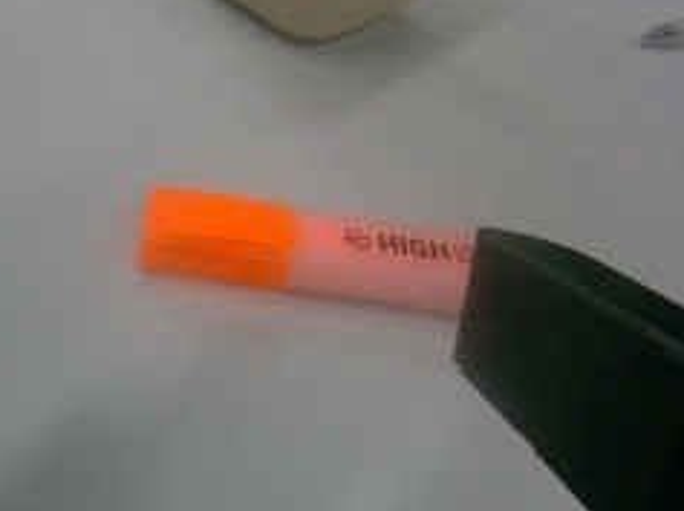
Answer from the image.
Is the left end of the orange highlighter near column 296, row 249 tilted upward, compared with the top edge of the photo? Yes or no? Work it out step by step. Ends: left column 145, row 226; right column 467, row 276
Result: yes
